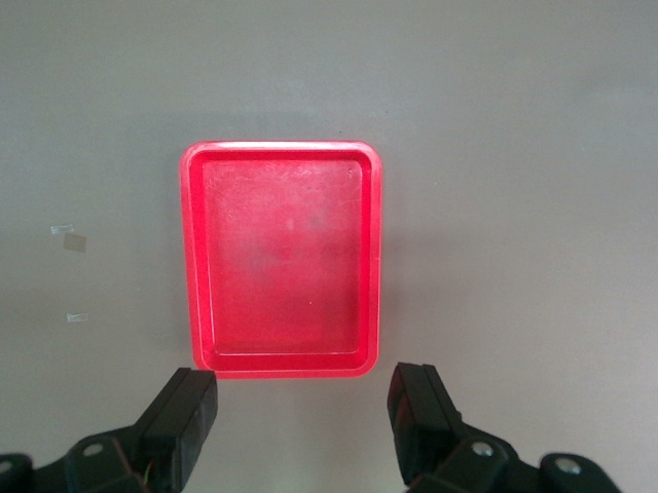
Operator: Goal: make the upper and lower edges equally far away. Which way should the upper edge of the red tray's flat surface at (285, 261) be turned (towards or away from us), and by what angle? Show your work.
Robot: Normal (right, down, forward): (0.02, 0.19, -0.98)
Result: Turn it 13° away from us
